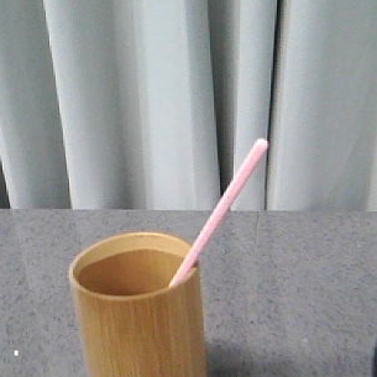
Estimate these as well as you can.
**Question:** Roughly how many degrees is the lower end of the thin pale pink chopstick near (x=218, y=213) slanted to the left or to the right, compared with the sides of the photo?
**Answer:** 32 degrees left

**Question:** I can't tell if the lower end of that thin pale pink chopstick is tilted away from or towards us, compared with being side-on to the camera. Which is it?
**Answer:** away

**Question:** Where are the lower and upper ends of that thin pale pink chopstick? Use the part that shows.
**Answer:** (x=172, y=287) and (x=264, y=139)

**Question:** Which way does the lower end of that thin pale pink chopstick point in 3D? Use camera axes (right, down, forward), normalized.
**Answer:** (-0.46, 0.79, 0.39)

